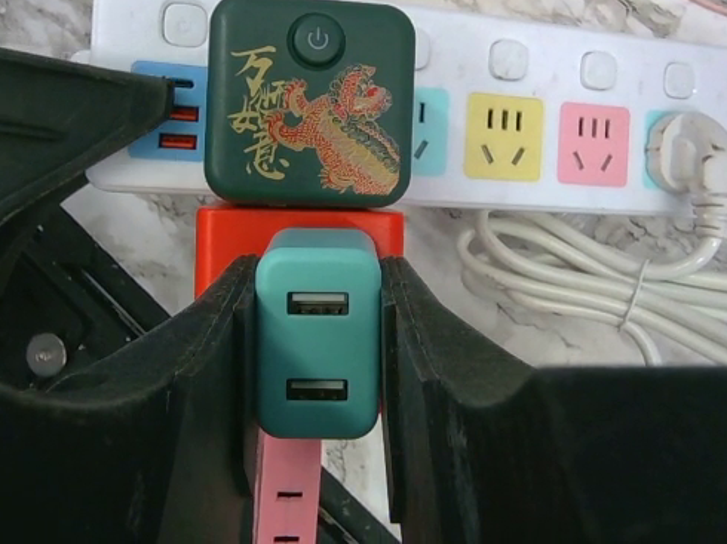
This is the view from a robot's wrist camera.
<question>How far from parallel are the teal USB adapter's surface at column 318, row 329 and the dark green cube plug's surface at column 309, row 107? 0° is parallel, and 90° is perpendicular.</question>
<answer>7°.</answer>
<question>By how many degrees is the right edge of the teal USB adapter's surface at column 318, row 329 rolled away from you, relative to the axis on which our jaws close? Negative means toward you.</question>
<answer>0</answer>
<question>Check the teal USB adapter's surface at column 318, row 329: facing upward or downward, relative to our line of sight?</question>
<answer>Down.</answer>
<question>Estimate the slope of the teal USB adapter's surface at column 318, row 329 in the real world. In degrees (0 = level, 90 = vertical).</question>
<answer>11°.</answer>
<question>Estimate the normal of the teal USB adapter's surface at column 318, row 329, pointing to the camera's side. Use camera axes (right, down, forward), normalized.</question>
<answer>[0.03, 0.17, -0.98]</answer>
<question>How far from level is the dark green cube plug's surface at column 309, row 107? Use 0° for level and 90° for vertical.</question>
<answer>17°.</answer>
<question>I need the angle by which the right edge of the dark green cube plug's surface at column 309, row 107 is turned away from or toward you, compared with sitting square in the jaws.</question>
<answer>7° away.</answer>
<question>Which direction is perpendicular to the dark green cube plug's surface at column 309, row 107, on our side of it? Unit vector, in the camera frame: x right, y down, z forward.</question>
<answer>[0.14, 0.14, -0.98]</answer>
